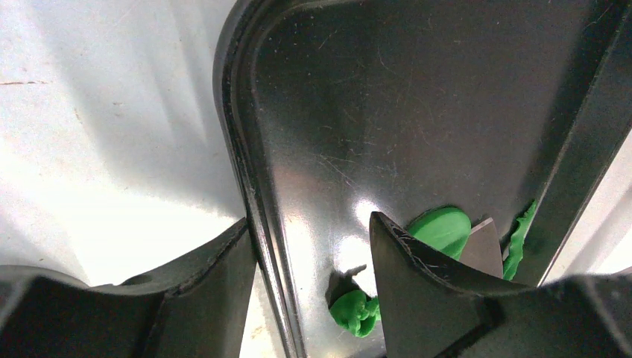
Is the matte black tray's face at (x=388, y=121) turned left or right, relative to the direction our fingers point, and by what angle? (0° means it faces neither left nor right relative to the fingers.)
Right by 25 degrees.
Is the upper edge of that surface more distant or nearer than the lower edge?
Nearer.
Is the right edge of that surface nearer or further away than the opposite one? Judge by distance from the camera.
Further away.
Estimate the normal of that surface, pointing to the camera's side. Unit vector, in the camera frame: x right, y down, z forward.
[0.41, 0.51, -0.76]
